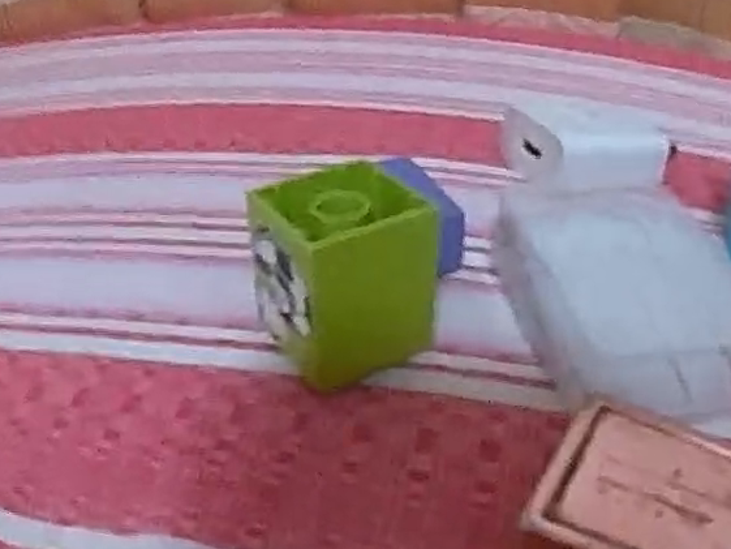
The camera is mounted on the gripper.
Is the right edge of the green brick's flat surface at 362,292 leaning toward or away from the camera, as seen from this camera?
Away from the camera
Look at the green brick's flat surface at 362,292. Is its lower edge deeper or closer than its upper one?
Deeper
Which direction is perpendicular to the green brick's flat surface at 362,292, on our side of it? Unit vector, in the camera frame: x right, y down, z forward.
[0.46, 0.46, -0.75]
